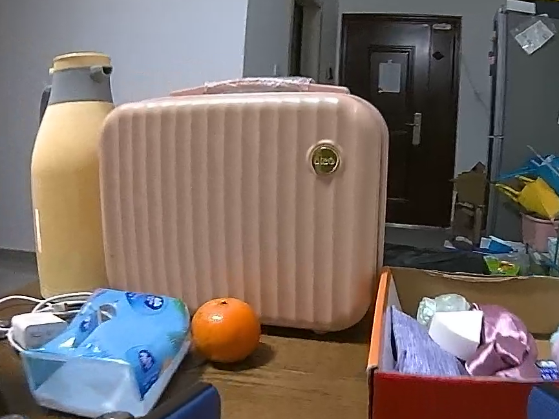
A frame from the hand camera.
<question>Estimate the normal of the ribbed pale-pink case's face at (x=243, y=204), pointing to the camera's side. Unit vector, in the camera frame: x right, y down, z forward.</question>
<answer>(-0.28, 0.15, -0.95)</answer>
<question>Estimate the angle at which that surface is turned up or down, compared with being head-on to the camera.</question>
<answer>down by 9 degrees</answer>
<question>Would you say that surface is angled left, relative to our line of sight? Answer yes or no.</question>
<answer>yes</answer>
